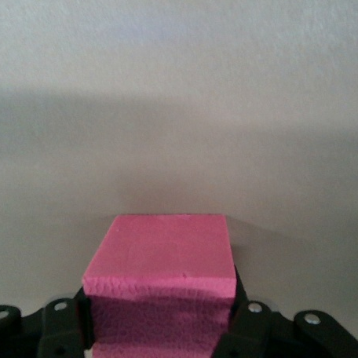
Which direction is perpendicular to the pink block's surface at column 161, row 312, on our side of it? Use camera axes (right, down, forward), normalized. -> x=-0.06, y=0.29, z=-0.95
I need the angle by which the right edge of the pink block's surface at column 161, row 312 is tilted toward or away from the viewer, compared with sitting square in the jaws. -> 2° toward the viewer.
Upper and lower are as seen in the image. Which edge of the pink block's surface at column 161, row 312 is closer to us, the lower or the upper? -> The upper edge.
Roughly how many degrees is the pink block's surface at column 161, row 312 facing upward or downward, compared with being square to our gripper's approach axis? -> 11° downward.
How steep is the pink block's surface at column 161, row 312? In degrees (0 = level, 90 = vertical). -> 3°.
